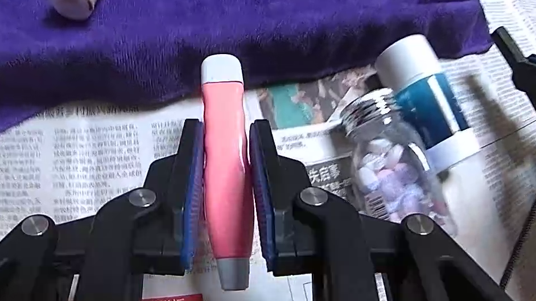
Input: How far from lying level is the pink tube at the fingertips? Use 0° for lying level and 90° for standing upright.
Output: 5°
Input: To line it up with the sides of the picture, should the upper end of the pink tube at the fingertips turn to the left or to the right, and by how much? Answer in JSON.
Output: {"turn": "right", "degrees": 3}
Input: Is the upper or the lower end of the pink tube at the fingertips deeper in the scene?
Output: Upper
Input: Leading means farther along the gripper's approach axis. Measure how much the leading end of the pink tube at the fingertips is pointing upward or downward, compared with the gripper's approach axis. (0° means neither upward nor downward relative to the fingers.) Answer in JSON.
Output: {"direction": "up", "degrees": 42}
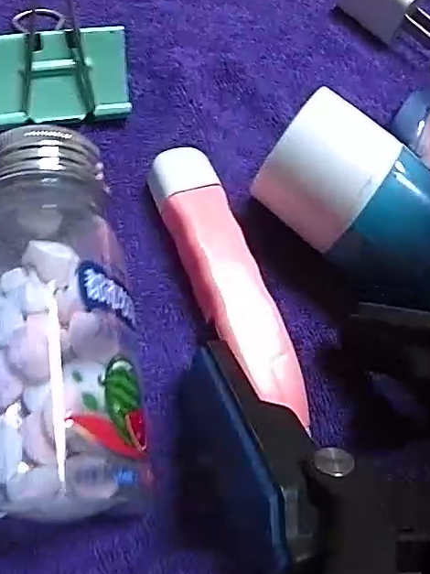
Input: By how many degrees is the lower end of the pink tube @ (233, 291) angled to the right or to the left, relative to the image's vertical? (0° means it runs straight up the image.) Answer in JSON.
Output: {"direction": "right", "degrees": 25}
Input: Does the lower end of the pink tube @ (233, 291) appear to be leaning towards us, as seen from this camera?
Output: Yep
